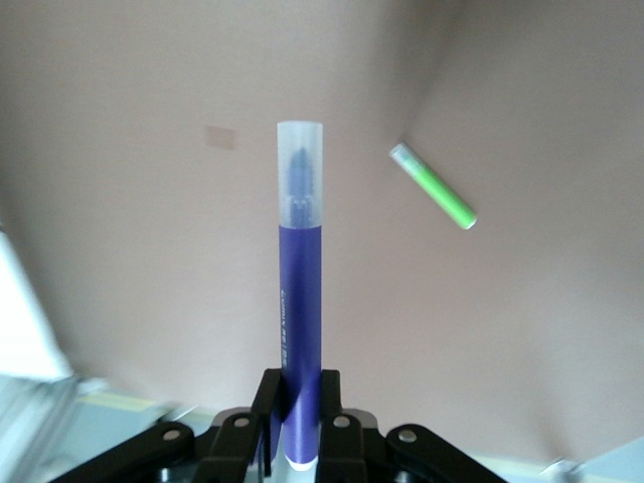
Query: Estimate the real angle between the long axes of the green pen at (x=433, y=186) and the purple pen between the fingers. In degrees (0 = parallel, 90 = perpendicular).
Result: 52°
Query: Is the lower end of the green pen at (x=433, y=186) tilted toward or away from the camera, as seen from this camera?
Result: Away
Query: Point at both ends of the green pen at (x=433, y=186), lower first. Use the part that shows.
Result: (x=472, y=225) and (x=394, y=147)
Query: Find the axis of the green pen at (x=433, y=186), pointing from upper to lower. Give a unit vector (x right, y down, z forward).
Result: [0.73, 0.56, 0.39]
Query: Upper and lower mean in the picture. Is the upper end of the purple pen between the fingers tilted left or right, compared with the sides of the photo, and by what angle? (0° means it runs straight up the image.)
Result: Left by 1°
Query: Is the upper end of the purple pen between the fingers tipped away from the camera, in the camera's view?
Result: No
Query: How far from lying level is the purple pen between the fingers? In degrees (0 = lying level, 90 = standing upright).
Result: 33°
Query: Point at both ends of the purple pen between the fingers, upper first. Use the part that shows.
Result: (x=299, y=121) and (x=302, y=470)
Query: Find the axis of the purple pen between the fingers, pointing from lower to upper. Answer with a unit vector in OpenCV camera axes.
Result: [0.00, -0.98, -0.17]
